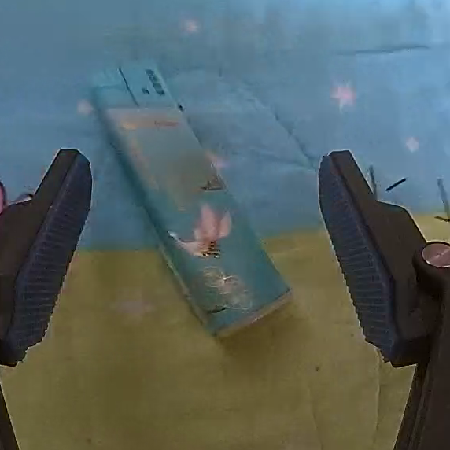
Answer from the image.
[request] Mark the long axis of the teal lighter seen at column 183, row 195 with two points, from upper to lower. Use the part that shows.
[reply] column 116, row 66 and column 256, row 320
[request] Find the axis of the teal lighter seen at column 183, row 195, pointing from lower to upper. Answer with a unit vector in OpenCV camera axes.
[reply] x=-0.49, y=-0.85, z=0.17
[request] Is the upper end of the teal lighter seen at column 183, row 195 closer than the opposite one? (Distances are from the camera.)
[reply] no
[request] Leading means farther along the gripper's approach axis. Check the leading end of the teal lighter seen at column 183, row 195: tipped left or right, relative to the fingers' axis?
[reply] left
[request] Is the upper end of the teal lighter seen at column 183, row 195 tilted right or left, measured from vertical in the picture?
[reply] left
